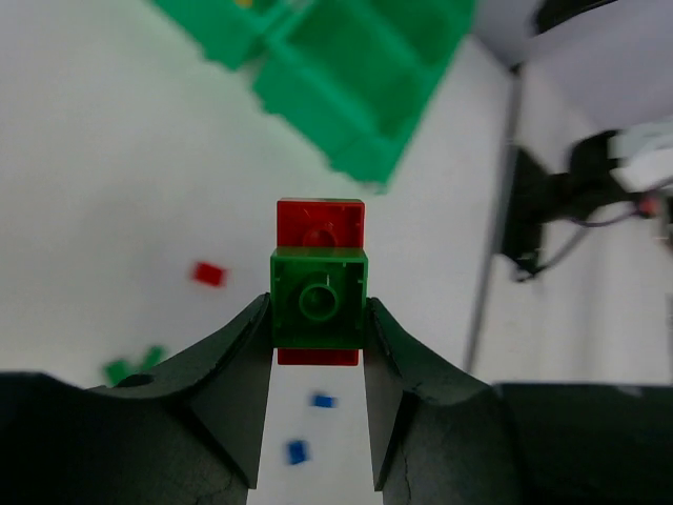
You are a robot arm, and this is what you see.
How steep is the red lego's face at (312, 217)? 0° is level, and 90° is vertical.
34°.

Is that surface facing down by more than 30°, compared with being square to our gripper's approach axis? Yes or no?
No.

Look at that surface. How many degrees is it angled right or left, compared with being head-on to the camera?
Right by 3°.

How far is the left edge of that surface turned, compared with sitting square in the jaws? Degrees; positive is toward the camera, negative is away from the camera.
6

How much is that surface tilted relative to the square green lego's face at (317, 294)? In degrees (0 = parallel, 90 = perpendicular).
5°.

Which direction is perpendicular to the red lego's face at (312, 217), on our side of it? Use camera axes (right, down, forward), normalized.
[0.11, 0.17, -0.98]

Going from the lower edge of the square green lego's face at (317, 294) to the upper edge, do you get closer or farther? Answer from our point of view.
Closer.

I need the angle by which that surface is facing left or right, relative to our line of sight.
0°.

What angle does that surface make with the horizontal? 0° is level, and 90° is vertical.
35°.

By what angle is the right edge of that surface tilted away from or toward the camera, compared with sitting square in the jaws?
Away from the camera by 3°.

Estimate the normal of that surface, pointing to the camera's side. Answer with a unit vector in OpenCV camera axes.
[0.05, 0.11, -0.99]

